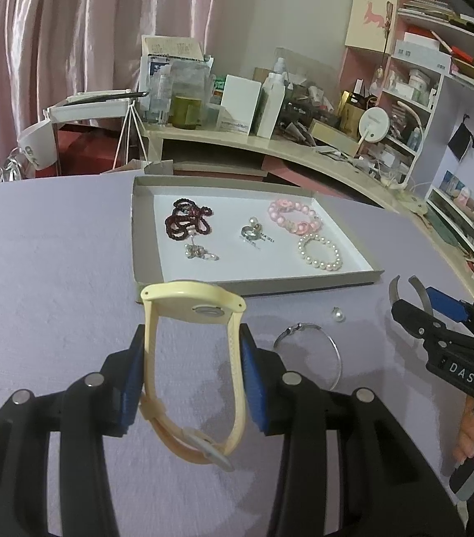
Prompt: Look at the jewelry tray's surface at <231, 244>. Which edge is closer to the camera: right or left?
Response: The left edge

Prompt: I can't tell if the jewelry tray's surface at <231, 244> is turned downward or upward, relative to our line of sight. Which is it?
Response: Upward

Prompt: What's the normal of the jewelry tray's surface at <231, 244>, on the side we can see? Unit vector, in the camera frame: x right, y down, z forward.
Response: [0.25, -0.68, -0.69]

